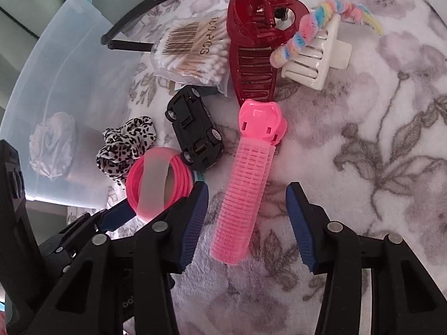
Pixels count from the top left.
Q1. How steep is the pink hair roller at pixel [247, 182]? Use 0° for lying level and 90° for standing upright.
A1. 5°

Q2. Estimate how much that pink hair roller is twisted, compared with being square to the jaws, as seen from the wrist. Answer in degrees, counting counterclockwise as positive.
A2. -16

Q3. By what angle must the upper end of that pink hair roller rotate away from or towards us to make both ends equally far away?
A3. turn it 5° away from us

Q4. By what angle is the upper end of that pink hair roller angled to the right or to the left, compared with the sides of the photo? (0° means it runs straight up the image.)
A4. 15° right

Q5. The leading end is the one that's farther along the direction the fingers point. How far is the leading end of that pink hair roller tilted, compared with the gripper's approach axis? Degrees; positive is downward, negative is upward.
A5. -66

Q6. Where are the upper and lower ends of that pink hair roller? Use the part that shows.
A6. [268, 100] and [225, 262]

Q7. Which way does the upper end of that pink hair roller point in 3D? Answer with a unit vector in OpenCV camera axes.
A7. [0.26, -0.97, -0.04]

